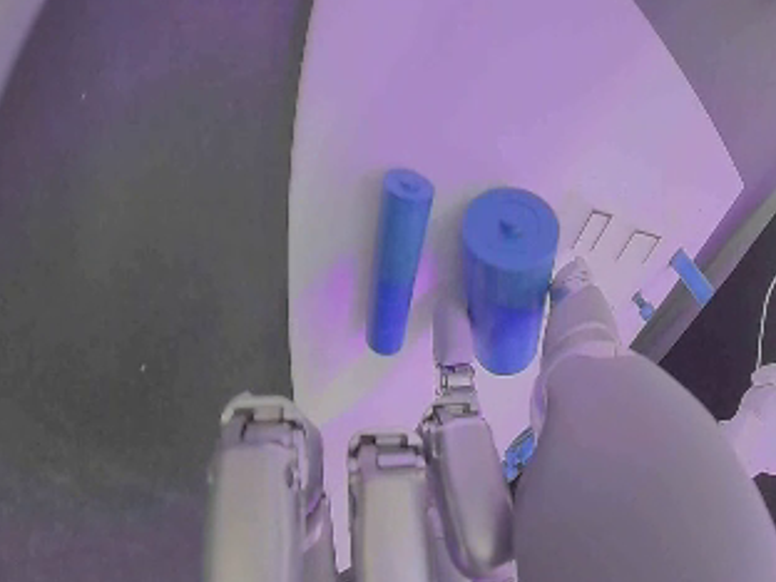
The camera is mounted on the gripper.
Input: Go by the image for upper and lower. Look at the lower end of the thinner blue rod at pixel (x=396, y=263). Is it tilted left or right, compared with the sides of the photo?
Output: Left
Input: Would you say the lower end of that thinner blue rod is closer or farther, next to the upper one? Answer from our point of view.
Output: Farther
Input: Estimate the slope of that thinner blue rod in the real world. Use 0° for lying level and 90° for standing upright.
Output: 1°
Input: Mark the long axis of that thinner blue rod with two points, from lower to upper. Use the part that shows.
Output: (x=385, y=355) and (x=411, y=171)
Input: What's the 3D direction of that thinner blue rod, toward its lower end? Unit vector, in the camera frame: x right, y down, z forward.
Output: x=-0.11, y=0.77, z=0.63
